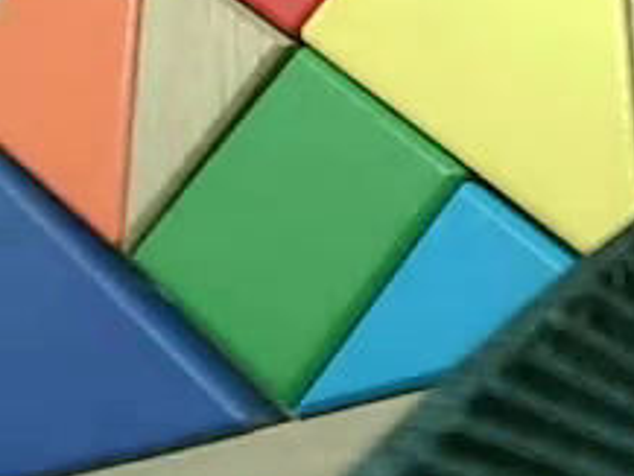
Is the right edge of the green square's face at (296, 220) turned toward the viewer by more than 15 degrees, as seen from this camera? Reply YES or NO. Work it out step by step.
Normal (right, down, forward): (-0.60, -0.19, -0.78)
Result: YES
